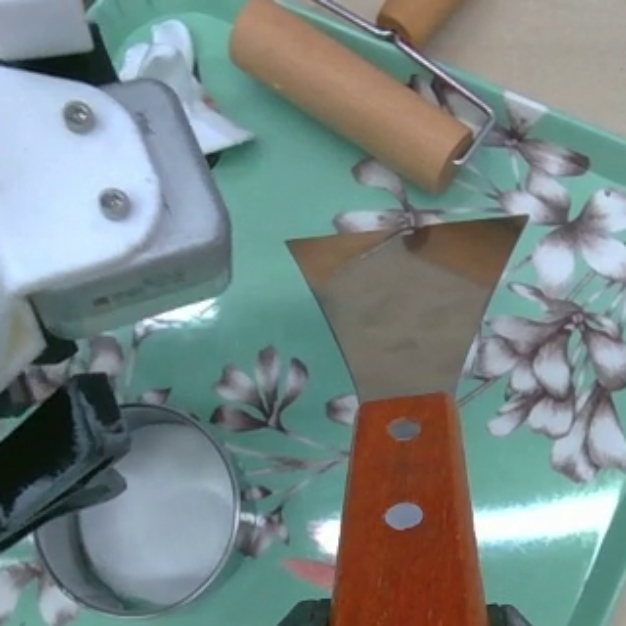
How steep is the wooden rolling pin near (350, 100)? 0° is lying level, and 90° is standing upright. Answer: 1°.
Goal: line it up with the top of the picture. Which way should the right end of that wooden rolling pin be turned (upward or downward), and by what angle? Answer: Turn it 30° up.
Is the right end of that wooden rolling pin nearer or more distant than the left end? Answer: Nearer.
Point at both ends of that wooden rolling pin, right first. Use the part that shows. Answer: (459, 164) and (232, 31)
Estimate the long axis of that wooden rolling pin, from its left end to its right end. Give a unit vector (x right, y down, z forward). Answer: [0.81, 0.50, -0.30]
